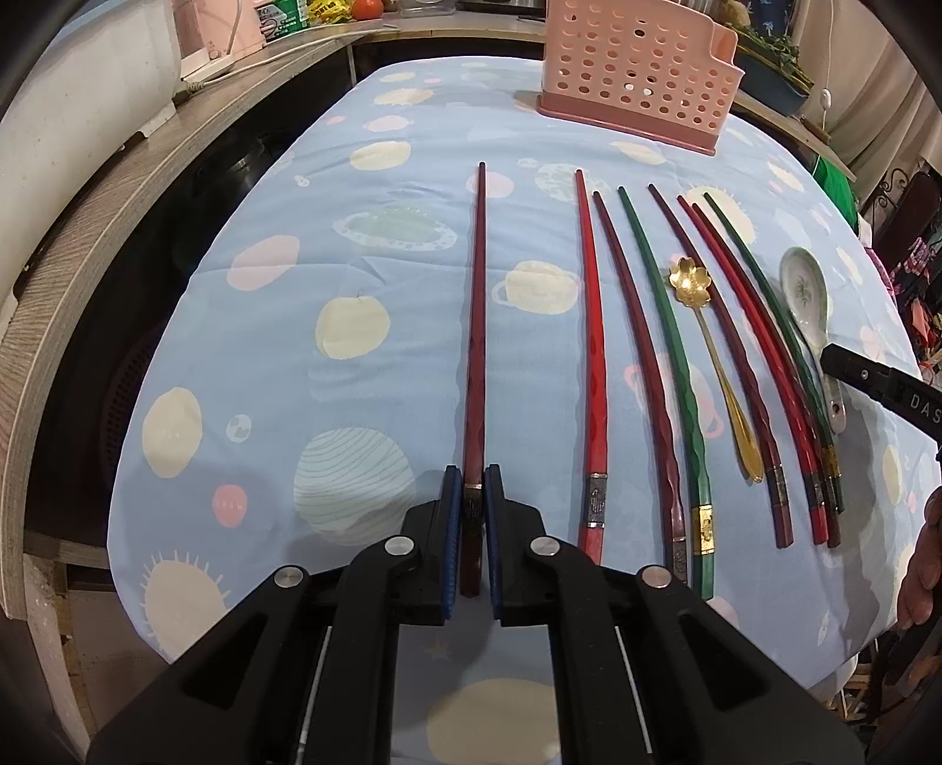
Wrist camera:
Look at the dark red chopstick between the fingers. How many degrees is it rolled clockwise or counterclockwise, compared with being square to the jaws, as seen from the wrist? 2° CW
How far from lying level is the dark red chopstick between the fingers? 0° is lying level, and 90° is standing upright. 2°
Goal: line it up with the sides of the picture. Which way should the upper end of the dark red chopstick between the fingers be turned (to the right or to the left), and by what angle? turn it 2° left
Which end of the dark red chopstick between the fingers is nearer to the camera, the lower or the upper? lower
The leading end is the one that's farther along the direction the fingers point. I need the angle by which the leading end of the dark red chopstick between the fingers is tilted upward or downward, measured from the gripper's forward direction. 47° up
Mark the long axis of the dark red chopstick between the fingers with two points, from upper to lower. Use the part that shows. (481,162) and (469,597)
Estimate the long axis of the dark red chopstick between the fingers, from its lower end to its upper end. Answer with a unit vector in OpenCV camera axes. [0.03, -0.89, 0.46]
